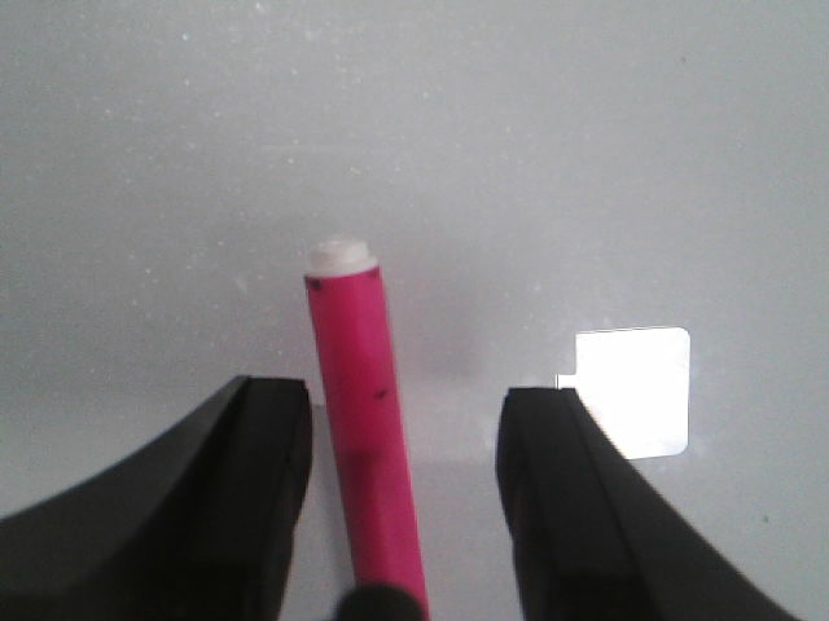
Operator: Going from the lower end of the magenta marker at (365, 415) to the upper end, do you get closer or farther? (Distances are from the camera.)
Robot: Closer.
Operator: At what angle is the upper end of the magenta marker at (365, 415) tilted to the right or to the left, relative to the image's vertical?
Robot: 8 degrees left.
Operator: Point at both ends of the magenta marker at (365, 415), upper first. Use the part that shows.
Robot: (339, 238) and (394, 615)
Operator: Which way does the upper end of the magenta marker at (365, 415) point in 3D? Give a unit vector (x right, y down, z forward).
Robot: [-0.11, -0.94, -0.32]
